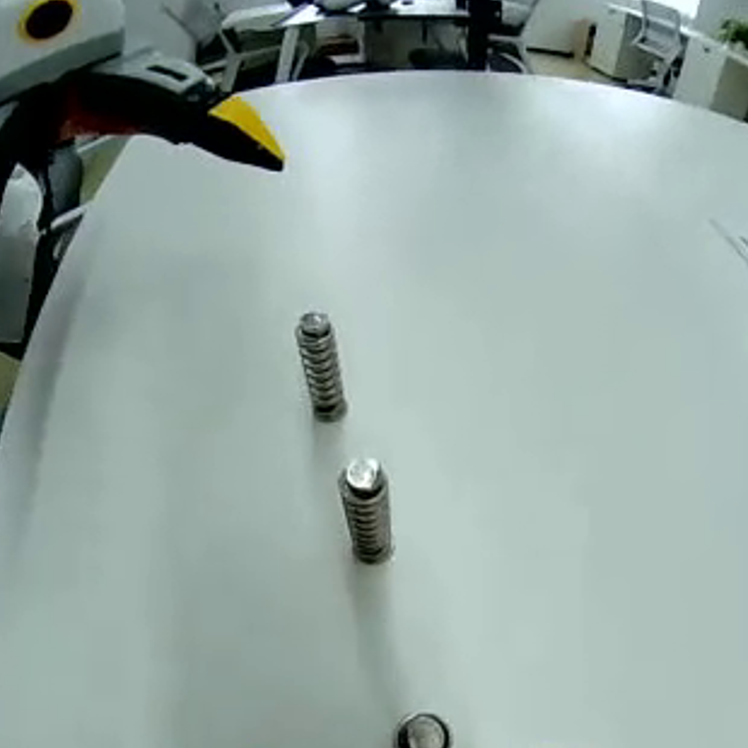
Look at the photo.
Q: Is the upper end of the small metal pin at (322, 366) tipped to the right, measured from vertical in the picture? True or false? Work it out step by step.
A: Ends: upper (311, 312); lower (332, 421)
Result: False
